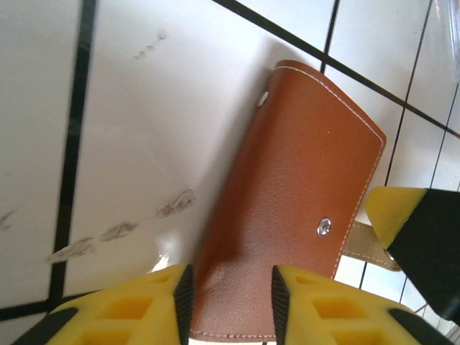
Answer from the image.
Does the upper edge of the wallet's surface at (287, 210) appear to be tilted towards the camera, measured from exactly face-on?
Yes
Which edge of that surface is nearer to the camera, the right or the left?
The left edge
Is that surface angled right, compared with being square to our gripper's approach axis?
Yes
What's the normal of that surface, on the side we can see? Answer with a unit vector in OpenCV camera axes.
x=0.51, y=0.18, z=-0.84
